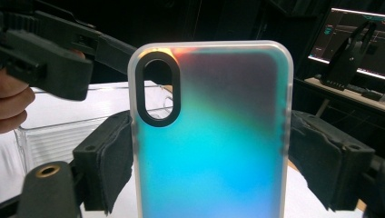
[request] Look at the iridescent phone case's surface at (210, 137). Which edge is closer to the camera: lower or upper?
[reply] the upper edge
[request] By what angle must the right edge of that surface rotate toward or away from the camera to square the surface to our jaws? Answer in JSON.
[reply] {"turn": "away", "degrees": 3}
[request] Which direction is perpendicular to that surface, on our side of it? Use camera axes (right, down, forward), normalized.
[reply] (-0.04, 0.16, -0.99)
